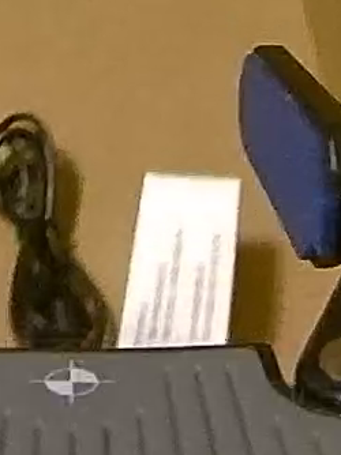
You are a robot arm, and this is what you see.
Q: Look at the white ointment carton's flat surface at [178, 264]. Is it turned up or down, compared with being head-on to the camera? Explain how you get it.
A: Normal (right, down, forward): x=0.02, y=-0.53, z=-0.85
Result: up
